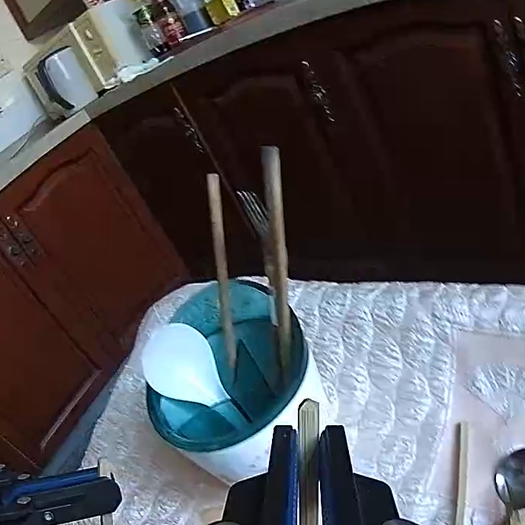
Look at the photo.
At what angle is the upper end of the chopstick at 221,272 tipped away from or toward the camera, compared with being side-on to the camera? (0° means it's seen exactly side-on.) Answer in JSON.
{"direction": "toward", "degrees": 6}

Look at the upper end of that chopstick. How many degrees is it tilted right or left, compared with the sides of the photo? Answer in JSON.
{"direction": "left", "degrees": 6}

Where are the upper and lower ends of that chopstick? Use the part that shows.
213,173 and 232,370

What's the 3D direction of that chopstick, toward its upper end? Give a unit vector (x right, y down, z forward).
[-0.09, -0.99, -0.09]

